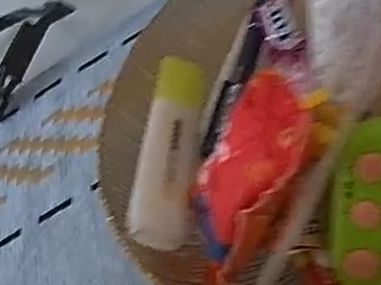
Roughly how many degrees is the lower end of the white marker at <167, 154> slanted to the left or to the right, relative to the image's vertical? 8° left
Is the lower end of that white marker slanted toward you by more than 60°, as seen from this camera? No
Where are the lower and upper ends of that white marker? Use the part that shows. <155, 250> and <181, 58>
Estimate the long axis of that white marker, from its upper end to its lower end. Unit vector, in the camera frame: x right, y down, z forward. (-0.07, 0.68, -0.73)
